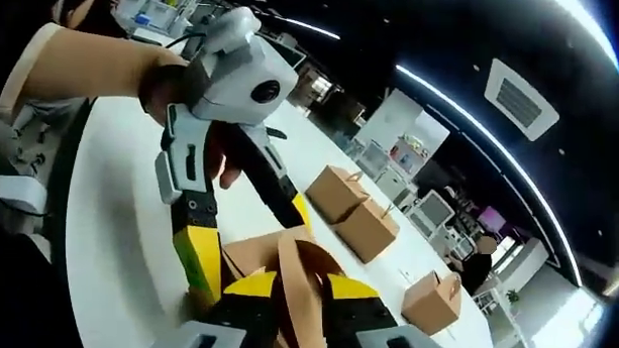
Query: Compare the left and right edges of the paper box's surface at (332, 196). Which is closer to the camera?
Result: Right.
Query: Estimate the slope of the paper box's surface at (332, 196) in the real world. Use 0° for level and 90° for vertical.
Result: 89°.
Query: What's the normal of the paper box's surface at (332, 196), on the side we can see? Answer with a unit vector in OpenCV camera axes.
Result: x=-0.51, y=-0.07, z=-0.86
